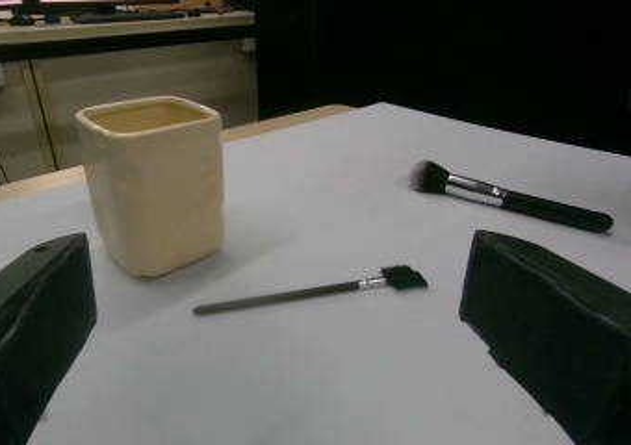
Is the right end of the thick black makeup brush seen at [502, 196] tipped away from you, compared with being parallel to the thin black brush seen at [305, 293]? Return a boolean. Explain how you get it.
Ends: right [612, 227]; left [414, 171]
Axis, left to right (right, down, forward): x=0.87, y=0.35, z=-0.34
Other ends: right [424, 273]; left [193, 312]
Other axis, left to right: x=0.93, y=-0.13, z=0.35
Result: False

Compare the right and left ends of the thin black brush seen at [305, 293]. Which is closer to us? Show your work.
Ends: left [193, 312]; right [424, 273]
Axis, right to left (right, down, forward): x=-0.93, y=0.13, z=-0.35
Result: Left

